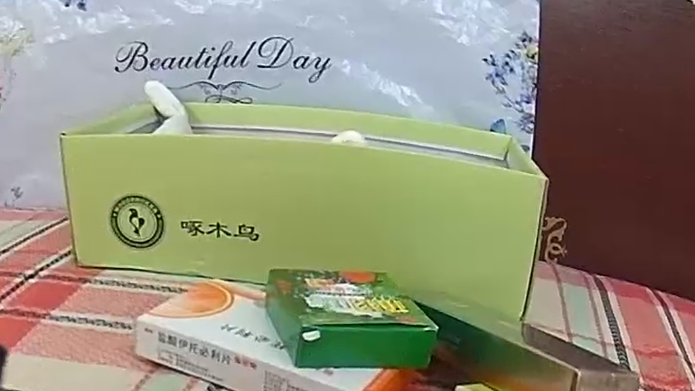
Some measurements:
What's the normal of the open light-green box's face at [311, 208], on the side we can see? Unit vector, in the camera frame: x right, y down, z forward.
(-0.13, 0.25, -0.96)

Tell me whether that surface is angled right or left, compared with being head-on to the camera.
left

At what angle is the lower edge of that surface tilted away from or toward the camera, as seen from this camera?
16° away

